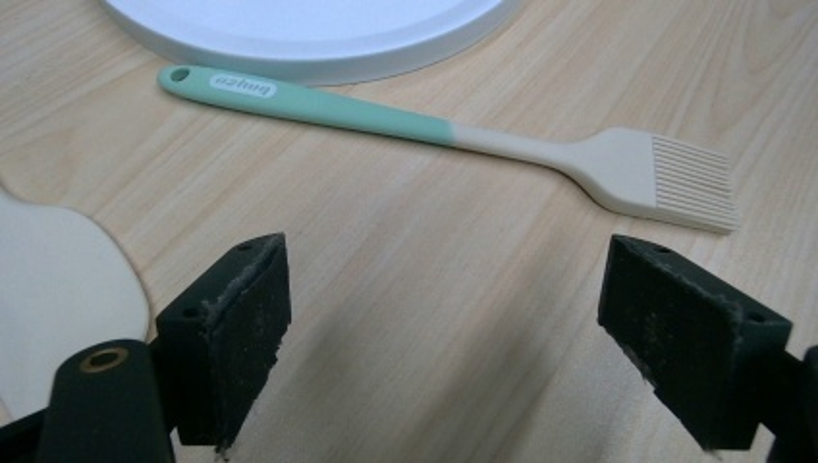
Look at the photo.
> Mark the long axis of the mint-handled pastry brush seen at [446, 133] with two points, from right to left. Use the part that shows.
[748, 197] and [159, 74]
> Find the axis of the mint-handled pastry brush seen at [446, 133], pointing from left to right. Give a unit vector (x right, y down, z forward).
[0.97, 0.22, -0.07]
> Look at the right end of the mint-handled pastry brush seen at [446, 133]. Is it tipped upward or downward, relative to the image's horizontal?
Downward.
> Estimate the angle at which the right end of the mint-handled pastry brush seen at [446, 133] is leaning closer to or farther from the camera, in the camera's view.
2° closer to the camera.
